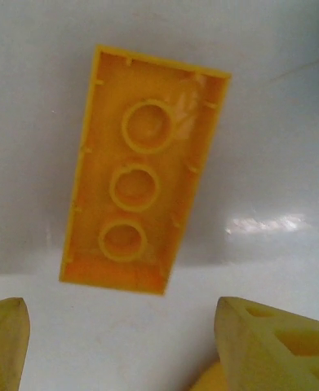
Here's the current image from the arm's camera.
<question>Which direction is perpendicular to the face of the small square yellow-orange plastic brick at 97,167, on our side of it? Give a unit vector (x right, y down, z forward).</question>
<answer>(0.17, 0.38, -0.91)</answer>
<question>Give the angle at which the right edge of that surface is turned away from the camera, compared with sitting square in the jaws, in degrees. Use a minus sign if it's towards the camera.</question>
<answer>3</answer>
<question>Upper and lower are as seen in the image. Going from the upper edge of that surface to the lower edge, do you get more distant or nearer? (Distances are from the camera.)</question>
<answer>More distant.</answer>
